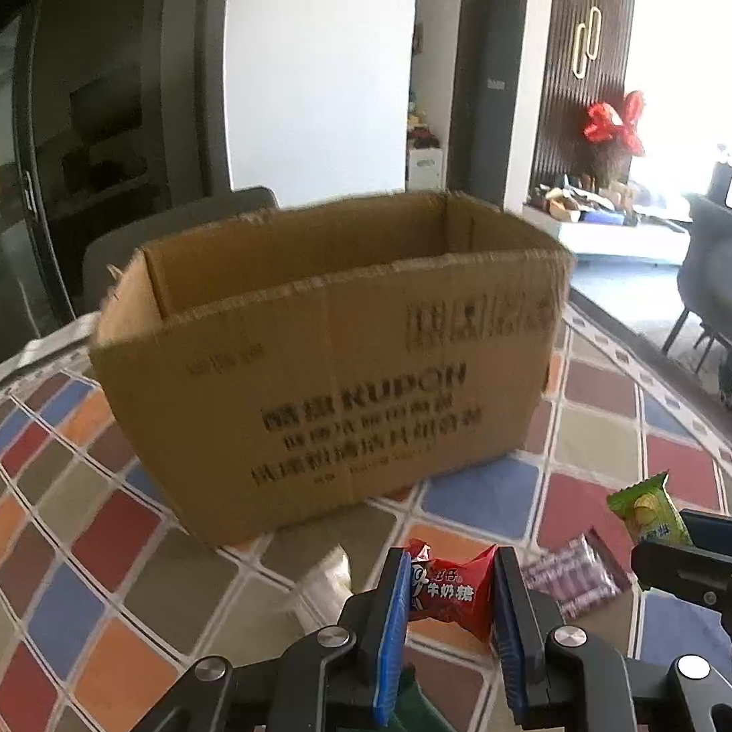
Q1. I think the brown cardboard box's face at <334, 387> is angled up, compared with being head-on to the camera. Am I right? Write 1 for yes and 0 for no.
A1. 0

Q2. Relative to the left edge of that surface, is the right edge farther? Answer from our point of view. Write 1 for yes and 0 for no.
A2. 1

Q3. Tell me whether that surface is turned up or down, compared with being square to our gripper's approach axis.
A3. Down.

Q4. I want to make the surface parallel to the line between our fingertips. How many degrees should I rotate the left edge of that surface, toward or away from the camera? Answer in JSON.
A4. {"turn": "away", "degrees": 25}

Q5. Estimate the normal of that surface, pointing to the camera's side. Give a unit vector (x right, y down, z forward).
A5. (0.29, 0.56, -0.78)

